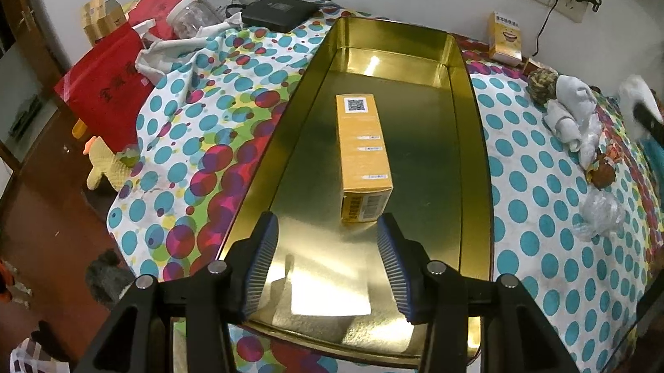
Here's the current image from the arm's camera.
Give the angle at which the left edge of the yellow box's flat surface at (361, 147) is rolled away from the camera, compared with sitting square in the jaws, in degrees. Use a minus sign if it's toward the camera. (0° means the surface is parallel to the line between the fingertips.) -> 3
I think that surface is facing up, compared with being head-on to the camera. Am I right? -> Yes
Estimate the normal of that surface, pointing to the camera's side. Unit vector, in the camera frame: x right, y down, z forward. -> (-0.03, -0.49, -0.87)
